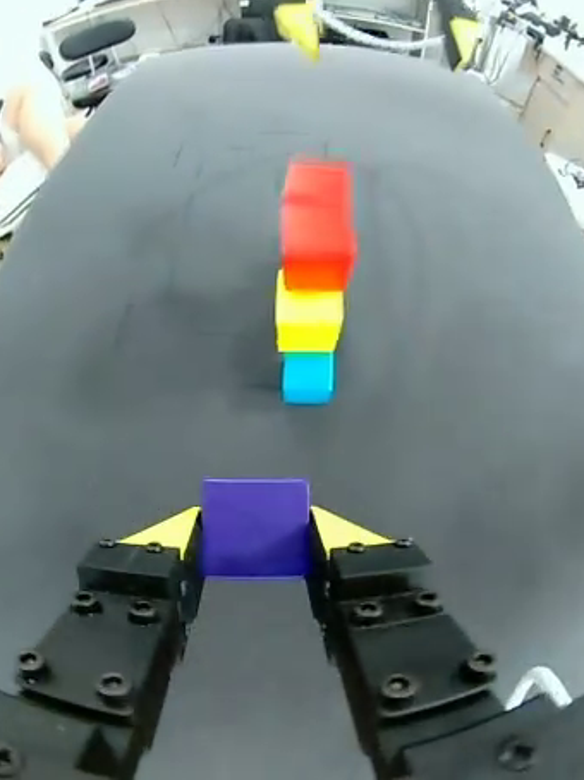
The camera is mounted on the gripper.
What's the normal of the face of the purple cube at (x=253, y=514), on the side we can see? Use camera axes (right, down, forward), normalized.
(0.08, -0.57, -0.82)

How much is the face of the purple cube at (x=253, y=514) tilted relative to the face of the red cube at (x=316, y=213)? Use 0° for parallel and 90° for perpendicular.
17 degrees.

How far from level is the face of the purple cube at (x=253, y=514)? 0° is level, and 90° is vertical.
18 degrees.

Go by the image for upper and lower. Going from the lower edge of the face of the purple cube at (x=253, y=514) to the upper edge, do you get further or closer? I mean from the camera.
Further.

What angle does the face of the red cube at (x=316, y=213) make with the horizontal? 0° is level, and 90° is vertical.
0 degrees.

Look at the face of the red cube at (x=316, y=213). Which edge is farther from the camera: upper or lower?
The upper edge.

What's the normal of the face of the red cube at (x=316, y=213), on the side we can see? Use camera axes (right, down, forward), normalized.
(0.03, -0.30, -0.95)

